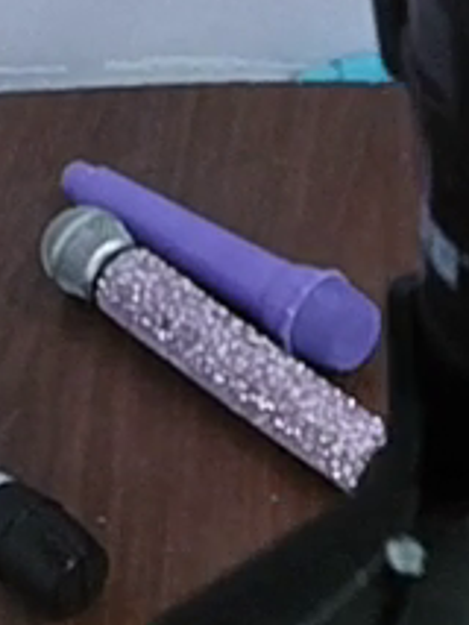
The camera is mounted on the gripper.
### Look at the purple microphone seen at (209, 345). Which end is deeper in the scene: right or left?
the left end

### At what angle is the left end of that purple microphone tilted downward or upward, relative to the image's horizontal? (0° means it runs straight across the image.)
36° upward

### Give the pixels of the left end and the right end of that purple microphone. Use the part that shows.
(49, 225) and (371, 462)

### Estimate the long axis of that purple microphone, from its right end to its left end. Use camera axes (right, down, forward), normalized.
(-0.71, -0.50, 0.49)

